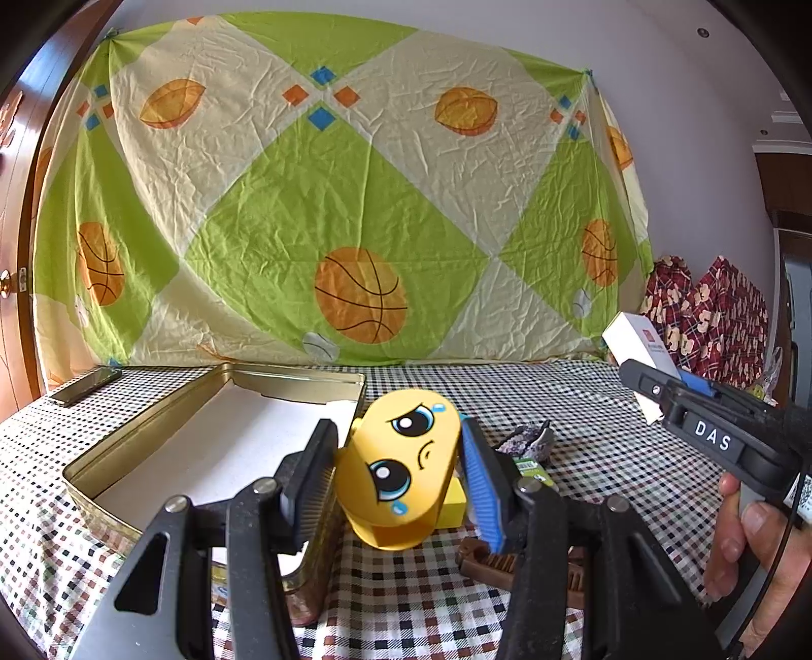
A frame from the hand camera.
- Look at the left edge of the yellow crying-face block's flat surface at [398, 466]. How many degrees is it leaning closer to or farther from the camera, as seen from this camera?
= Farther by 4°.
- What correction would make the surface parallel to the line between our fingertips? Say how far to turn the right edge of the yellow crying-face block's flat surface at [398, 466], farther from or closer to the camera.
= Turn it farther from the camera by 4°.
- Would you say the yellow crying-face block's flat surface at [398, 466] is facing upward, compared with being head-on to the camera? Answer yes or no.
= Yes.
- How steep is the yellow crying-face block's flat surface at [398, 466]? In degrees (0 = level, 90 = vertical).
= 24°.
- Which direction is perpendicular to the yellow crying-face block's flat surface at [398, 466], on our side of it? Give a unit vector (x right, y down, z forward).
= [-0.04, -0.82, -0.57]
